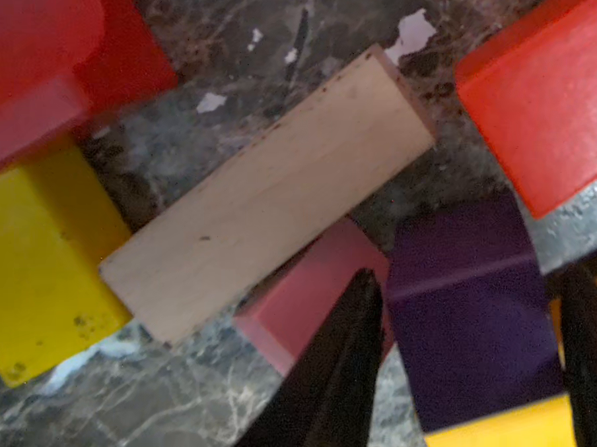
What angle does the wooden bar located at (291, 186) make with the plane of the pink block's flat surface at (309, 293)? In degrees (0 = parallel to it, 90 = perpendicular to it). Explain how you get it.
Ends: left (128, 316); right (410, 90)
Axis, right to left (right, down, forward): x=-0.71, y=0.51, z=0.48
Other normal: x=0.28, y=0.04, z=-0.96
Result: 40°

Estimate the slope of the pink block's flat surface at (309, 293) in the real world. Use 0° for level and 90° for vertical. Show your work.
Normal (right, down, forward): x=0.28, y=0.04, z=-0.96
Up: x=-0.27, y=0.44, z=-0.86
Result: 40°

